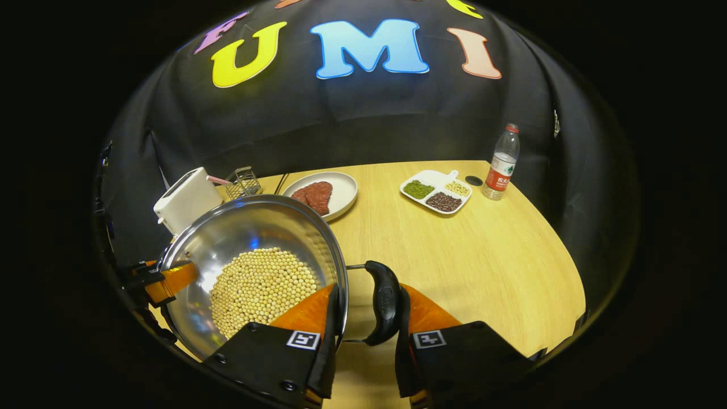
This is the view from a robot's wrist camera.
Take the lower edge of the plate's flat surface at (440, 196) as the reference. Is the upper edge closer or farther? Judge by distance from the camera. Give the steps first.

Normal (right, down, forward): (-0.13, -0.74, -0.66)
Result: farther

